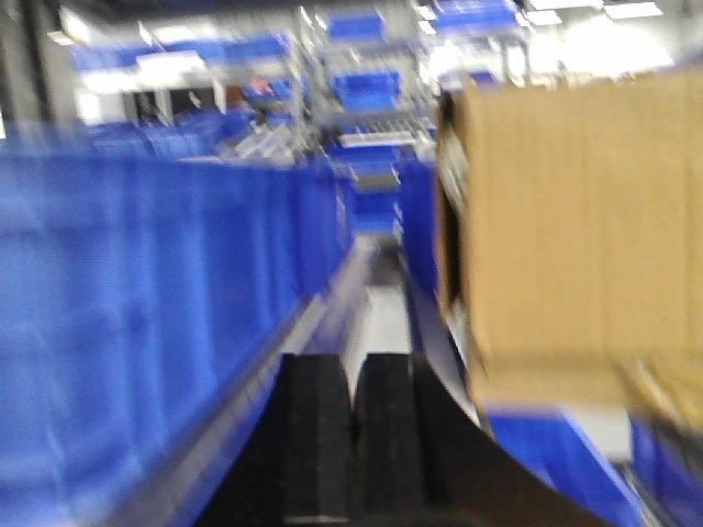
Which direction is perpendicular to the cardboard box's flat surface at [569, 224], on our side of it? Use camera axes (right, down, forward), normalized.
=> x=-0.20, y=0.14, z=-0.97
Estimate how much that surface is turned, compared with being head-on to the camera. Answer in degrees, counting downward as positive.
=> 4
